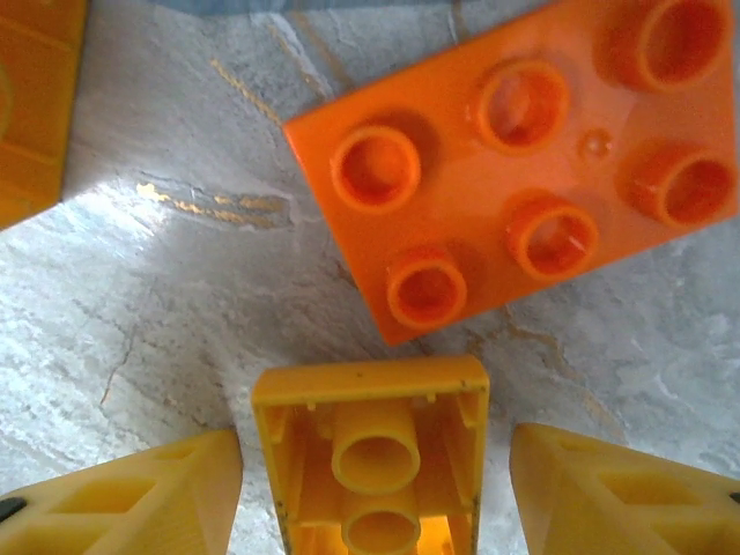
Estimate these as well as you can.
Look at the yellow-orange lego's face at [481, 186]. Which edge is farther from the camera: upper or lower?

the lower edge

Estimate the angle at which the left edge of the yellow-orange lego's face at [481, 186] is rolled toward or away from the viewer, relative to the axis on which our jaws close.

2 degrees toward the viewer

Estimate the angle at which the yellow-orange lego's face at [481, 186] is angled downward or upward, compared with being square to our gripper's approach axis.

0 degrees

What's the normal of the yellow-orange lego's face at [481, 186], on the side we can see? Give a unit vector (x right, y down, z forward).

[0.04, 0.43, -0.90]

